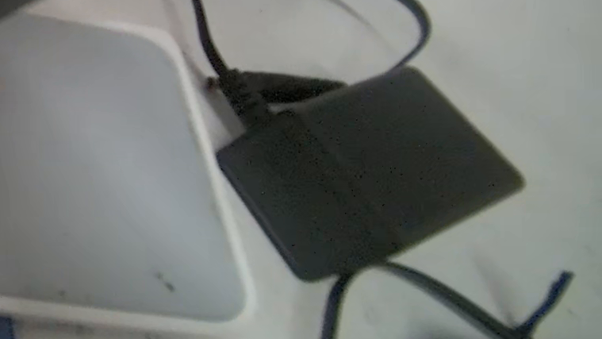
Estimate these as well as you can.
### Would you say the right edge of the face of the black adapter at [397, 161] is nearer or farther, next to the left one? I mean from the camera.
farther

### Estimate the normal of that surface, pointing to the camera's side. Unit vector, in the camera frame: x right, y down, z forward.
x=0.68, y=-0.45, z=-0.58

